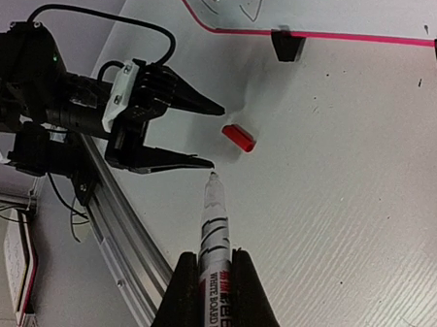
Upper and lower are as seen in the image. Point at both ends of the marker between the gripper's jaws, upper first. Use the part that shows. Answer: (214, 172) and (215, 326)
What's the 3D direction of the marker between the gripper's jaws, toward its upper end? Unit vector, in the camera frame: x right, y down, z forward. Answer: (-0.02, -0.41, 0.91)
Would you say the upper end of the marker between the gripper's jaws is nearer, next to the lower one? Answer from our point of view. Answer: No
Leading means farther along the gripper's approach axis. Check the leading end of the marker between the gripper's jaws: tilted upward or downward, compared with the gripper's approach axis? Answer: Downward
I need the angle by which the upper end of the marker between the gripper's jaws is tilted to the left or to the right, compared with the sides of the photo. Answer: 0 deg
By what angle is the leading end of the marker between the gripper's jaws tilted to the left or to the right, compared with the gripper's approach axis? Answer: To the left by 1 deg
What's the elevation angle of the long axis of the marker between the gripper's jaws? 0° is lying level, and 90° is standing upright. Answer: 35 deg
